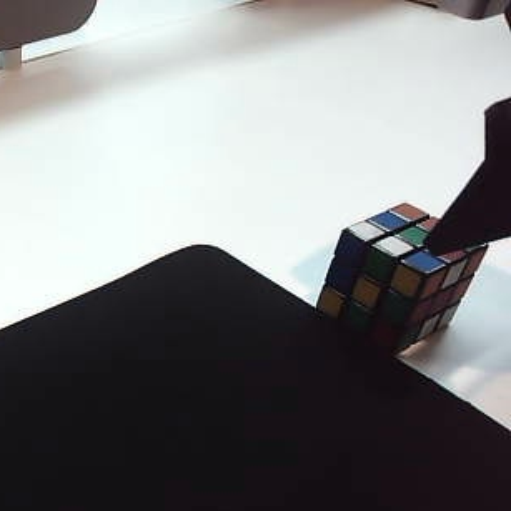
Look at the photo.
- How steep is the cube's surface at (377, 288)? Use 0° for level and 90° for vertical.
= 87 degrees.
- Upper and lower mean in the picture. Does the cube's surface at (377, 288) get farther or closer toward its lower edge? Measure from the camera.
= Farther.
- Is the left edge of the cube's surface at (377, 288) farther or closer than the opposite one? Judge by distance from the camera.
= Farther.
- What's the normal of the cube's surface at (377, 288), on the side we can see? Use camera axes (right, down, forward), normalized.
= (-0.64, 0.26, -0.72)
